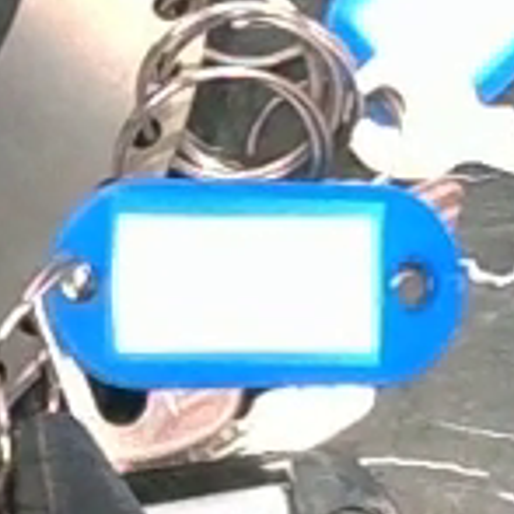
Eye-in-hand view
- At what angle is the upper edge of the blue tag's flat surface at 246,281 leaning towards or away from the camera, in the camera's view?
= away from the camera by 2°
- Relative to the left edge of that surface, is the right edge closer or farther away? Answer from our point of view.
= farther away
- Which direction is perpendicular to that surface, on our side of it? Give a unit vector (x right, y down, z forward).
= (0.39, -0.05, -0.92)
